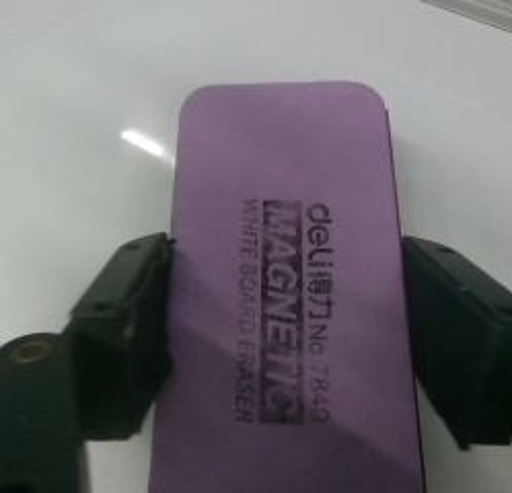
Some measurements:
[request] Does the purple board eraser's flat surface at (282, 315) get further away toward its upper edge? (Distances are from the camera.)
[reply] Yes.
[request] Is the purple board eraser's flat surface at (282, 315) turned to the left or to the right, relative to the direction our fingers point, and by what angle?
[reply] 6 degrees left.
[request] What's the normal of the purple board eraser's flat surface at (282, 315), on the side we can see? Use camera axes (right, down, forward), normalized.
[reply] x=-0.04, y=-0.31, z=-0.95
